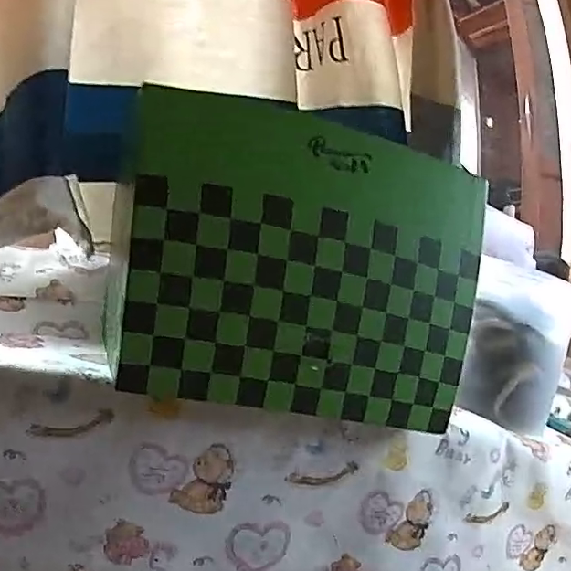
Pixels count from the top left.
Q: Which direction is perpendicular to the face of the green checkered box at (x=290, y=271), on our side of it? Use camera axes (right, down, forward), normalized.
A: (0.35, 0.09, -0.93)
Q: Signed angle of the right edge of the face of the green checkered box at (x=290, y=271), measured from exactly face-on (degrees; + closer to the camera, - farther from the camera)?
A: -21
